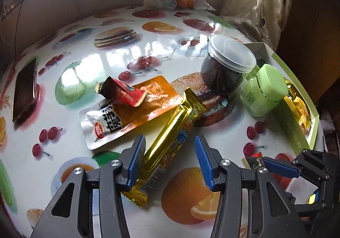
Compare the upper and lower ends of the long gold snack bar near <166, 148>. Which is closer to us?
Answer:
lower
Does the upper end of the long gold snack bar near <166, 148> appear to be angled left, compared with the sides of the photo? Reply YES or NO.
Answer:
NO
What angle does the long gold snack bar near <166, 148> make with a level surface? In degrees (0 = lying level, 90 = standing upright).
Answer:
1 deg
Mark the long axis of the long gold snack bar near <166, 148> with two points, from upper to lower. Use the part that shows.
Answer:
<198, 93> and <131, 201>
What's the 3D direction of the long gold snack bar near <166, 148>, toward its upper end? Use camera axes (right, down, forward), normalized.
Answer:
(0.50, -0.77, 0.40)
